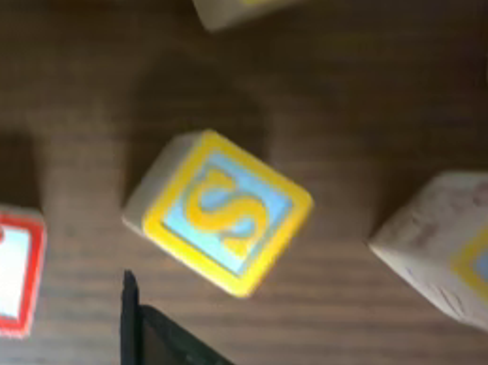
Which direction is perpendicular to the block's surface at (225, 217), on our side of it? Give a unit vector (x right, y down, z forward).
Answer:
x=0.35, y=-0.01, z=-0.94
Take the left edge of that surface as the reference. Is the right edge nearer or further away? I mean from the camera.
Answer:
Further away
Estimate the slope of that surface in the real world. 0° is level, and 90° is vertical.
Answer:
2 degrees
